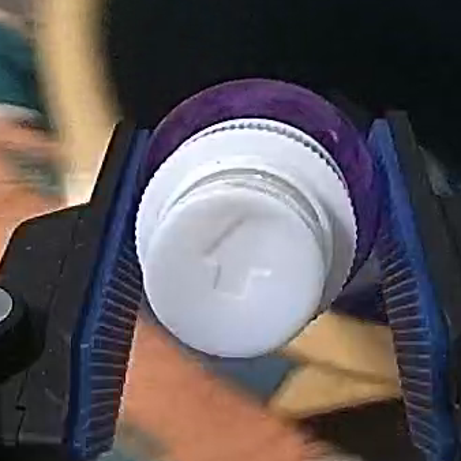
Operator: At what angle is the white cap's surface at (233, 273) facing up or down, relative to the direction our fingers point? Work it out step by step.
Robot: Normal (right, down, forward): [-0.07, -0.11, -0.99]
Fingers: [0.03, -0.58, 0.82]
Result: Up by 41°.
